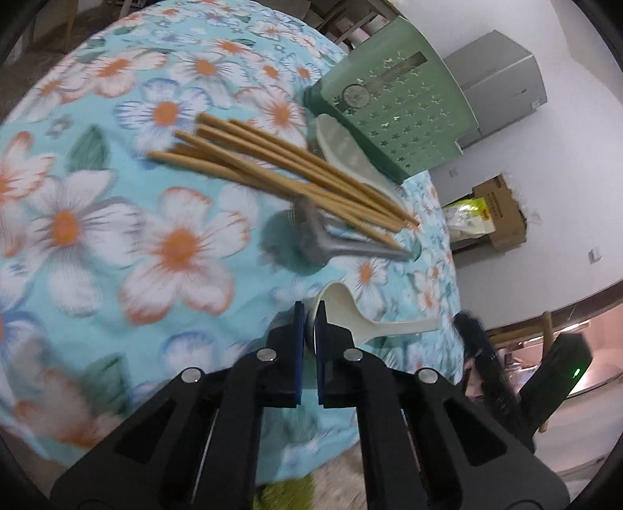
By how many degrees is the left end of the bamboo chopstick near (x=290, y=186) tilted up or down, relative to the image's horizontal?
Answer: Up by 27°.
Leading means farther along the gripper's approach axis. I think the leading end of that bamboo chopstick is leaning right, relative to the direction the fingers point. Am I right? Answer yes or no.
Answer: Yes.
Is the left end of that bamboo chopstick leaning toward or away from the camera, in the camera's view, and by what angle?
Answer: Toward by 35°.
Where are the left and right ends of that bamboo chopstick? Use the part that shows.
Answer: (x=175, y=132) and (x=402, y=249)
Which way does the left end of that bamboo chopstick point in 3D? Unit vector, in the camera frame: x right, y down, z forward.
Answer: x=-0.75, y=-0.27, z=-0.60
